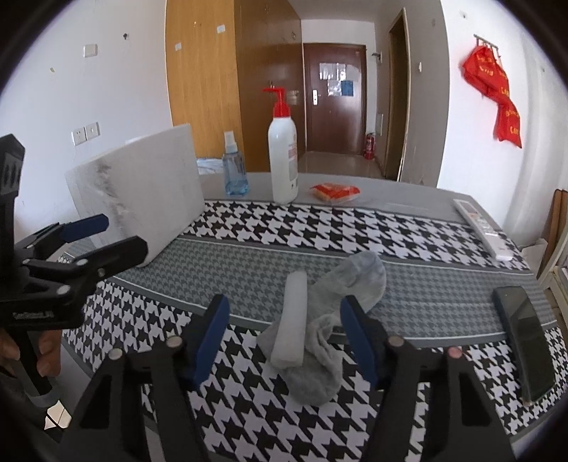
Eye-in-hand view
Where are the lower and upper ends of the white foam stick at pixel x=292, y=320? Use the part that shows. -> x=285, y=370 and x=299, y=270
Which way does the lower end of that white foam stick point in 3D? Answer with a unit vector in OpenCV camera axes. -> (-0.12, 0.36, -0.92)
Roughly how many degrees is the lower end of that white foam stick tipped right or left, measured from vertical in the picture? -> 8° left
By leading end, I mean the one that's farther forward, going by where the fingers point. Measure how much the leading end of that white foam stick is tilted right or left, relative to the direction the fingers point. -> 7° right
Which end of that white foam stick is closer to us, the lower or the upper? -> lower
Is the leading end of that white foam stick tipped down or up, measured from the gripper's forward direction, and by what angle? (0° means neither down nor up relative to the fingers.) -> 9° up
